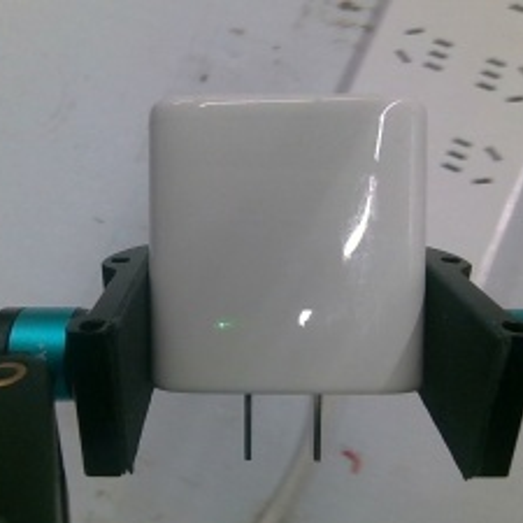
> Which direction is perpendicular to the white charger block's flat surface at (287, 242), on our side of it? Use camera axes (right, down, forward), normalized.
[0.02, 0.04, -1.00]
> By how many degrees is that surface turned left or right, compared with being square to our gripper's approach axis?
Left by 2°
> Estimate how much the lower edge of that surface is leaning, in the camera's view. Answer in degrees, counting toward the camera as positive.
0
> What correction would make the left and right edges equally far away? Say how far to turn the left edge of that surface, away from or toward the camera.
Turn it away from the camera by 4°
